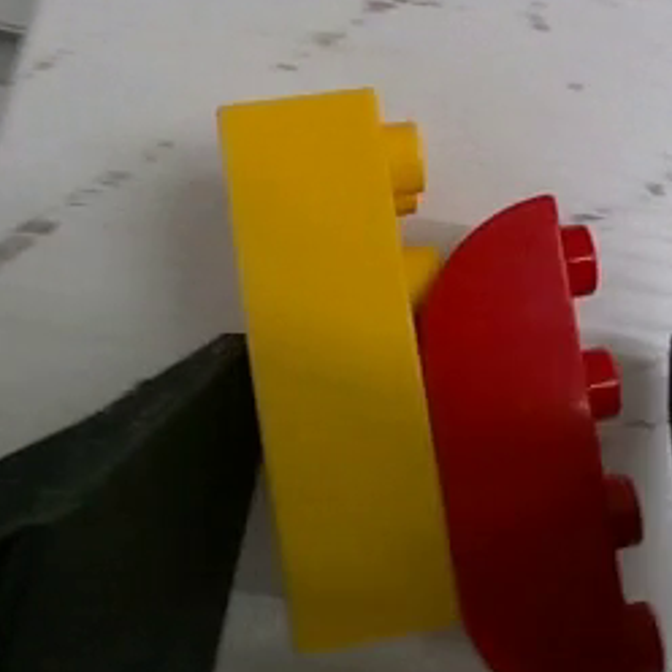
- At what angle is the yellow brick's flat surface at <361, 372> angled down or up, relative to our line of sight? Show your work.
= Normal (right, down, forward): x=-0.08, y=-0.12, z=-0.99
Result: up by 5°
